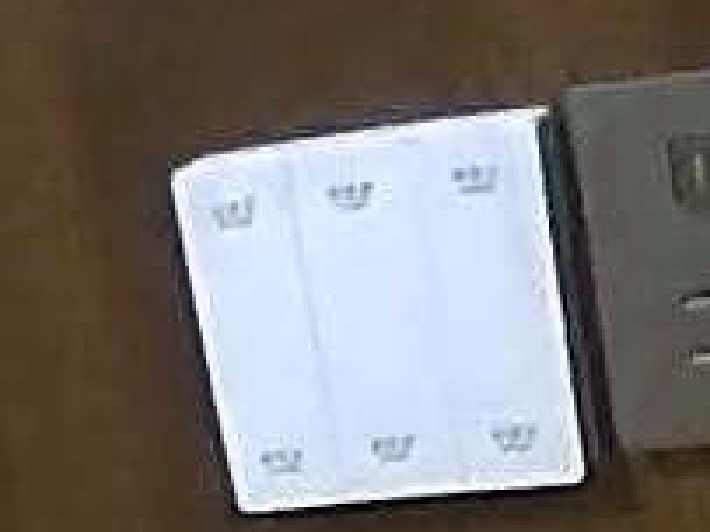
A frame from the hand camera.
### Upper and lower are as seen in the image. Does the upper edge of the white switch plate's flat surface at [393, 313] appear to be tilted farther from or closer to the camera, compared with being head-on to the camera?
Closer.

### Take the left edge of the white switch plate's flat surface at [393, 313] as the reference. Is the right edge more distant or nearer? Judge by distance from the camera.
Nearer.

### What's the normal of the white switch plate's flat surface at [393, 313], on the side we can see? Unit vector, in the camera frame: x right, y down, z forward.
(-0.35, 0.26, -0.90)

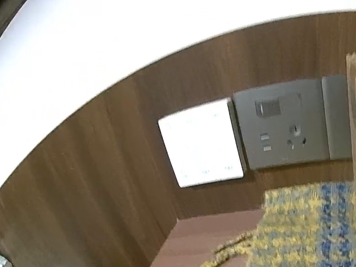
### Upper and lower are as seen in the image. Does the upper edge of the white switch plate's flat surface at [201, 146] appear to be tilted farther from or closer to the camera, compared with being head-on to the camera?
Closer.

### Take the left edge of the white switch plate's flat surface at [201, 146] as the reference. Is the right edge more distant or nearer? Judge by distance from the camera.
Nearer.

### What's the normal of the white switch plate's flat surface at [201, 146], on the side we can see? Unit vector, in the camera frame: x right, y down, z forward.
(-0.49, 0.32, -0.81)

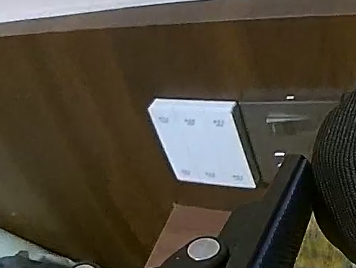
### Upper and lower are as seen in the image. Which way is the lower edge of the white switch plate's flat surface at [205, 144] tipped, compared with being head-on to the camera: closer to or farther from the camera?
Farther.

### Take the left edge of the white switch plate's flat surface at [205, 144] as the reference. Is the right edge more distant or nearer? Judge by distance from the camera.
Nearer.

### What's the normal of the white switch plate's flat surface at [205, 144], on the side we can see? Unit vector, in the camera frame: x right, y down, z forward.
(-0.46, 0.61, -0.64)

